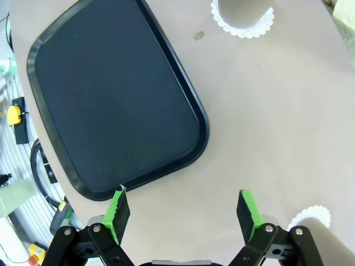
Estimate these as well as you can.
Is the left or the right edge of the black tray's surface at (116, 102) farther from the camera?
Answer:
The left edge.
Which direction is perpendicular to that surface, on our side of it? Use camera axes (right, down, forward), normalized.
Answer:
x=-0.16, y=0.13, z=-0.98
